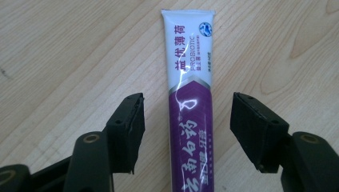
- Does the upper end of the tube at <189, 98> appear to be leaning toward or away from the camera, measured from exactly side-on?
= away from the camera
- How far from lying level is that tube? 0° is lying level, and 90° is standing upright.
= 5 degrees
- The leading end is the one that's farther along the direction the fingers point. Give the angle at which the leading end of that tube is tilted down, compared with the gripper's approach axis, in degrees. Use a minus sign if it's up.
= -62
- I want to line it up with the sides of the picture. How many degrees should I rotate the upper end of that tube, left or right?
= turn it 2 degrees right
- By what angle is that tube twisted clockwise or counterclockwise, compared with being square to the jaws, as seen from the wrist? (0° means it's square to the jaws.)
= 0 degrees
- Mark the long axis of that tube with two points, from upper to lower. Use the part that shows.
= <186, 7> and <191, 191>
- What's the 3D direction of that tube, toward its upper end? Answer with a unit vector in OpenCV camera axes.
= (-0.01, -0.98, 0.18)
